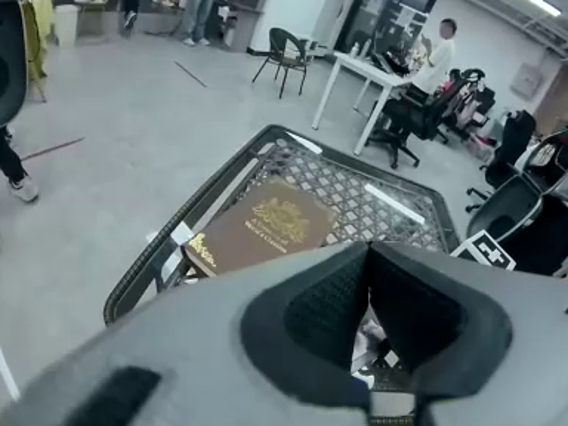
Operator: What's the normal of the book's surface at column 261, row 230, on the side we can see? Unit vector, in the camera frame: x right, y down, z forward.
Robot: [0.20, -0.62, -0.76]
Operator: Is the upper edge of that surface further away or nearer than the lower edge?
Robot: Further away
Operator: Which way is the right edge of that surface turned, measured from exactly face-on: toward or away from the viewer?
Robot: Away
